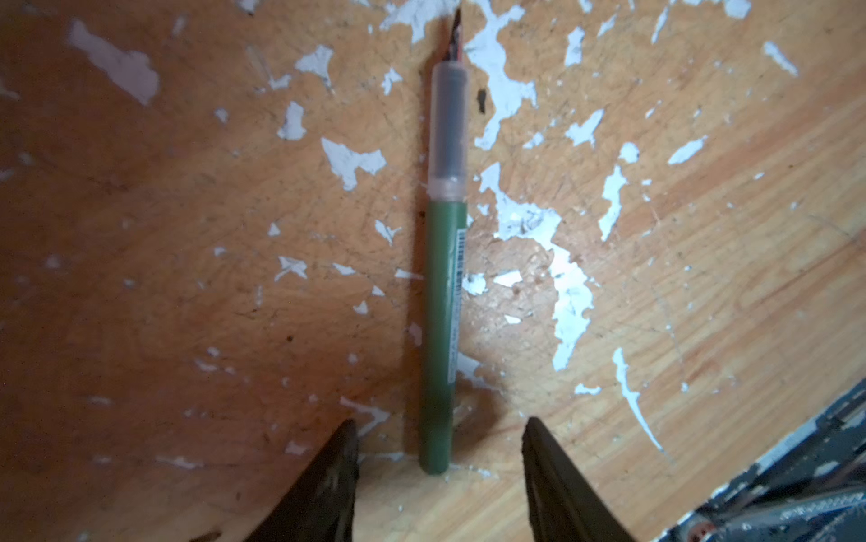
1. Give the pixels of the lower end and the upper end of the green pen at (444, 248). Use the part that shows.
(436, 474) and (453, 8)
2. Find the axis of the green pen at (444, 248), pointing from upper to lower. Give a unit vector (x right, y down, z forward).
(-0.03, 0.98, 0.20)
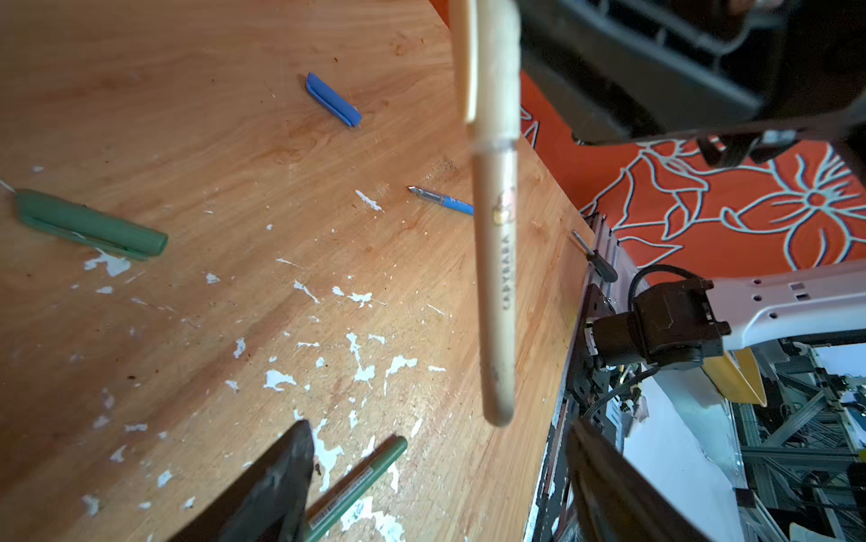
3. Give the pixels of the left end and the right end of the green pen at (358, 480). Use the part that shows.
(303, 533) and (404, 437)
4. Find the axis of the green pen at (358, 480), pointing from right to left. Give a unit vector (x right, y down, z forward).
(-0.67, 0.29, -0.68)
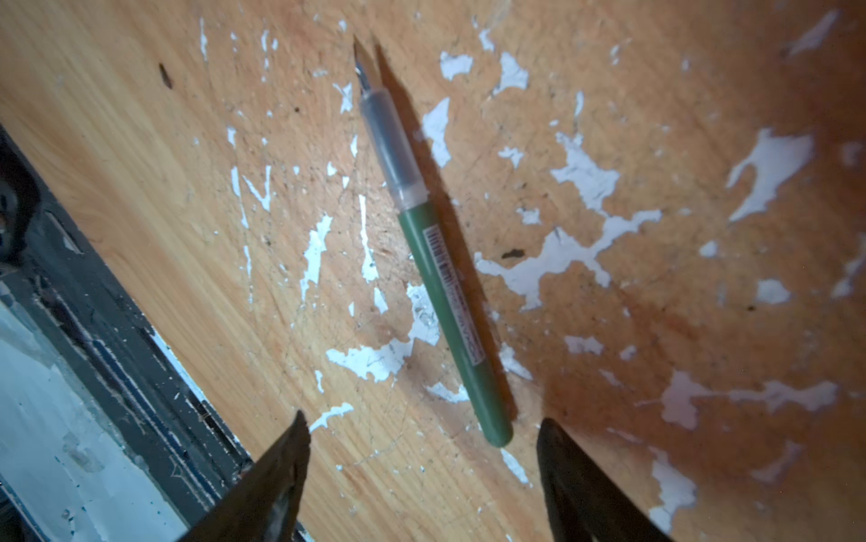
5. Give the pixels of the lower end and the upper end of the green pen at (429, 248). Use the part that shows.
(502, 446) and (353, 42)
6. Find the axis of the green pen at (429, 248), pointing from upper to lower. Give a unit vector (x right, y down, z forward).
(0.36, 0.92, 0.16)
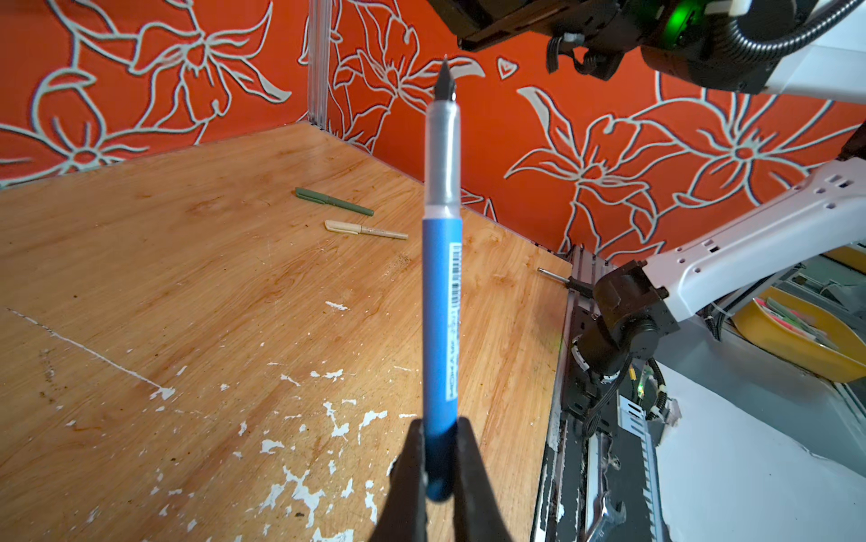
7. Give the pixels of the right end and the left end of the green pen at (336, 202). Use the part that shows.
(373, 212) and (295, 191)
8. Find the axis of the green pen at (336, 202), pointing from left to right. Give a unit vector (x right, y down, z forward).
(0.96, 0.22, 0.15)
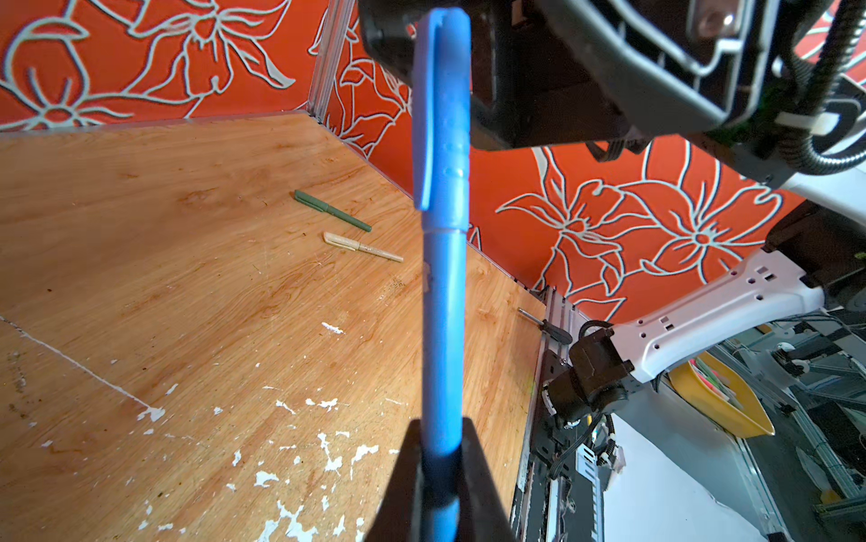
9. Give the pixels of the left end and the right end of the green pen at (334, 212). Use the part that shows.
(293, 193) and (371, 229)
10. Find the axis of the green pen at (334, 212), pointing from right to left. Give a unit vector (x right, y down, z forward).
(-0.88, -0.37, -0.29)
